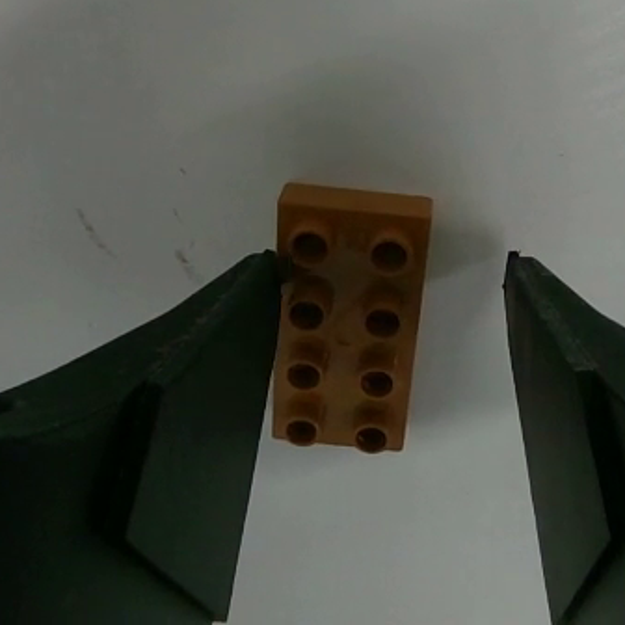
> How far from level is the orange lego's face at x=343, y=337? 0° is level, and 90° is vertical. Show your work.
Normal (right, down, forward): [-0.11, 0.58, -0.80]
Up: [-0.16, 0.56, -0.81]
Result: 3°.
